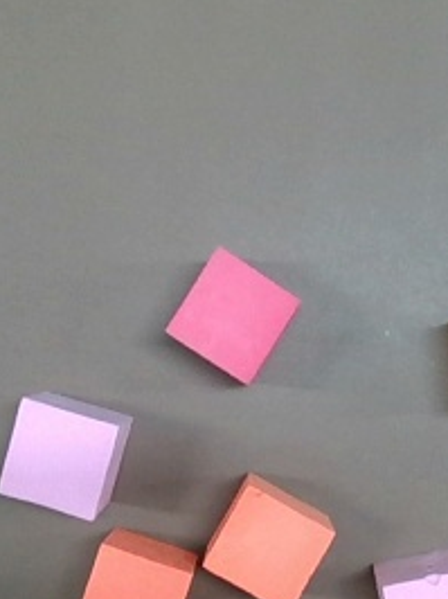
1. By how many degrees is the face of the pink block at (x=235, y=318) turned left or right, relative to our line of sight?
5 degrees left
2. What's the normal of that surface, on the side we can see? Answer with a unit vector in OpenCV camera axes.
(-0.10, -0.06, -0.99)
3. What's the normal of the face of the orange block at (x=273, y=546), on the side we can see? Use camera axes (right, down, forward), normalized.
(-0.09, -0.05, -1.00)
